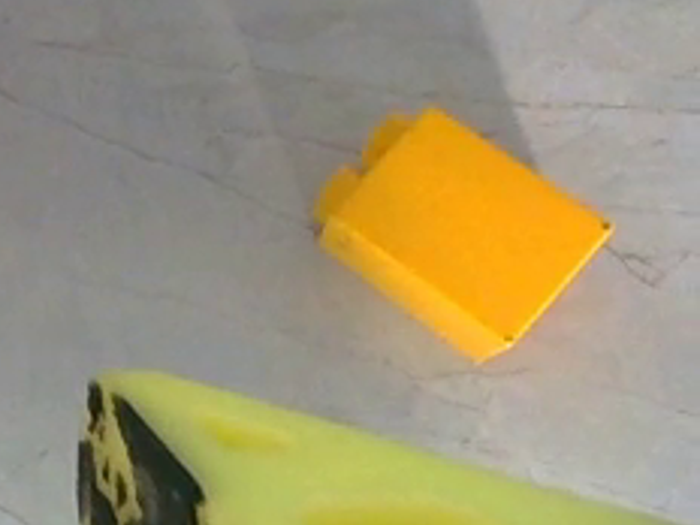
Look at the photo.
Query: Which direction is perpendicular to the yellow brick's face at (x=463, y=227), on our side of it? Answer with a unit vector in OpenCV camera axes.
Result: x=0.10, y=-0.18, z=-0.98
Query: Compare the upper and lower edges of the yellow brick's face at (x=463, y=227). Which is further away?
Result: the upper edge
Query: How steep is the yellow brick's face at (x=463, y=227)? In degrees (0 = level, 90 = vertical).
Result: 1°
